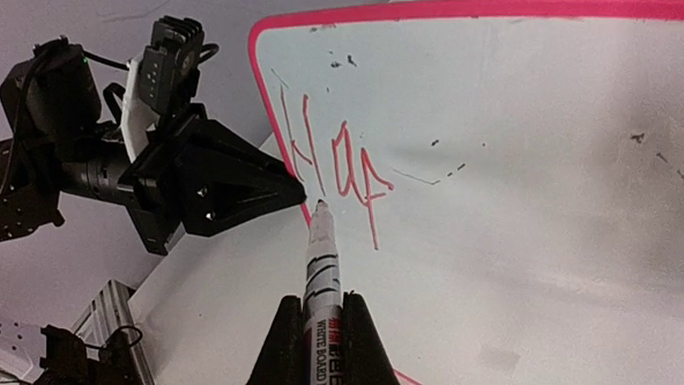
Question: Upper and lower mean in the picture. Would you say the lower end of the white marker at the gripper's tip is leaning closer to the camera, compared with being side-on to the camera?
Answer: Yes.

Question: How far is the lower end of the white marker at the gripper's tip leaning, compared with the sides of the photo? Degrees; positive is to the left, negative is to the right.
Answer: 0

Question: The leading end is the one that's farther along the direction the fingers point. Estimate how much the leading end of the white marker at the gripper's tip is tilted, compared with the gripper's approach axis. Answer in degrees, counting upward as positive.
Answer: -16

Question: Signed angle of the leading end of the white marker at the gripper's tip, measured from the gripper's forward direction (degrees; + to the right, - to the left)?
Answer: 0

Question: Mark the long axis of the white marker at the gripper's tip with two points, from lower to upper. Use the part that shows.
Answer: x=322, y=384 and x=322, y=199

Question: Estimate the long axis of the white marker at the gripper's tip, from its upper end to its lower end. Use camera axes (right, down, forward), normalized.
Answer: (0.05, 0.38, -0.92)

